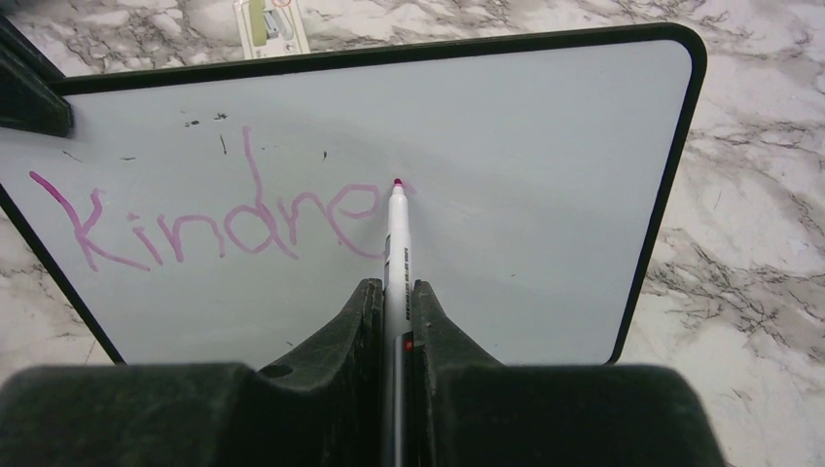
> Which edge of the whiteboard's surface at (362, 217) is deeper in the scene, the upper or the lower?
the lower edge
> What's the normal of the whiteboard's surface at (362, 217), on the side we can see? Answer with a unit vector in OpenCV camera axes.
[0.06, 0.56, -0.83]
